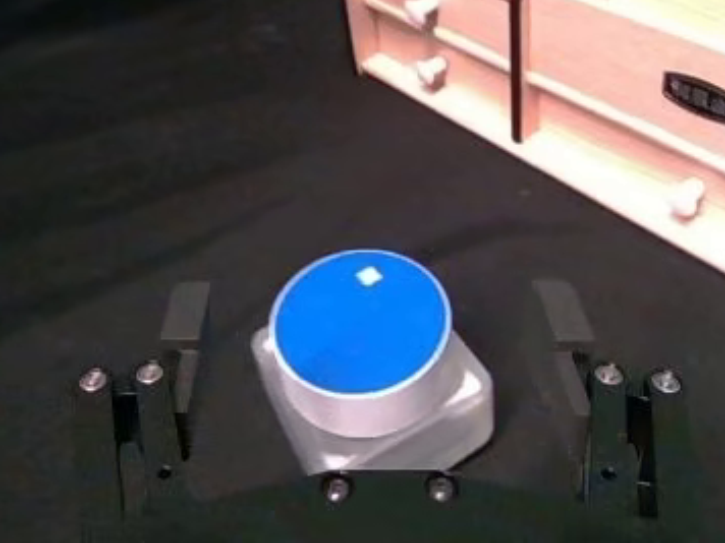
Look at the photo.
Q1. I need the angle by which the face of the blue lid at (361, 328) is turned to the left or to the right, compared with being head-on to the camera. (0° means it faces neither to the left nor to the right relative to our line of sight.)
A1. 9 degrees left.

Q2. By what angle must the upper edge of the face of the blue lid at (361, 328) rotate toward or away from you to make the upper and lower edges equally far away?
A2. Turn it 37 degrees toward me.

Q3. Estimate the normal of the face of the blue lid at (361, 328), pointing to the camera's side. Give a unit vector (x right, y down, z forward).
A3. [-0.12, -0.65, -0.75]

